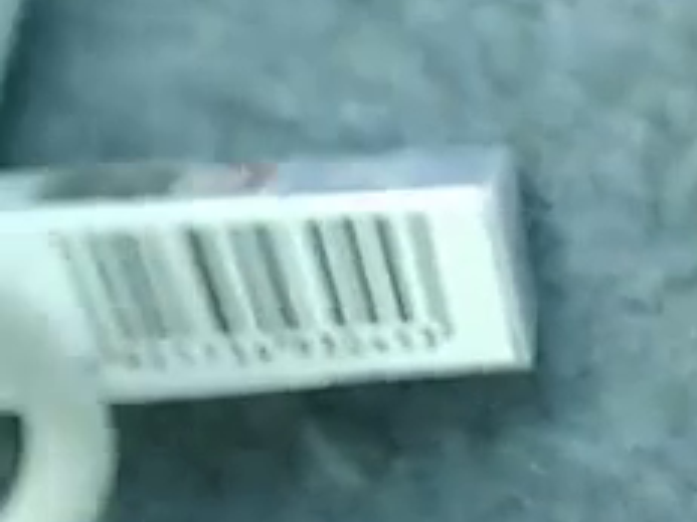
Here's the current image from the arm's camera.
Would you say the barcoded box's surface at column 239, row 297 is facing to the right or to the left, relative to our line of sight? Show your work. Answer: Normal (right, down, forward): x=-0.25, y=0.27, z=-0.93
Result: to the left
